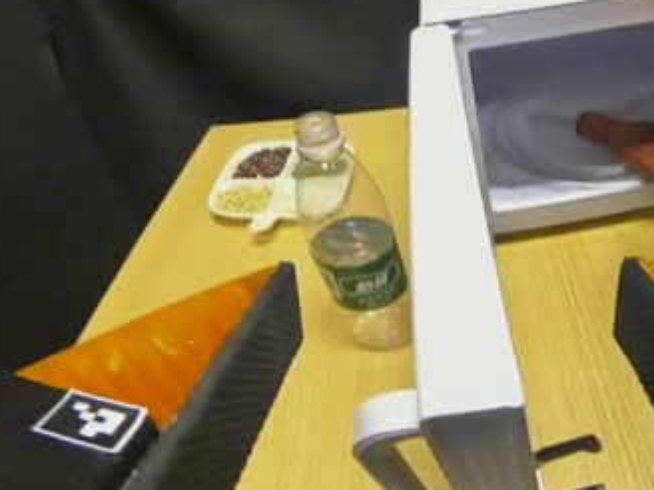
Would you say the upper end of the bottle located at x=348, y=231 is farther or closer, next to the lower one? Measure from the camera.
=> closer
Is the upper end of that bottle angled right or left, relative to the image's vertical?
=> left
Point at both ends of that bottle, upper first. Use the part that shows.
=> x=312, y=112 and x=390, y=348
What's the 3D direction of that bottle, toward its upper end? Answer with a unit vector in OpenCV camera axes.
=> x=-0.24, y=-0.82, z=-0.51
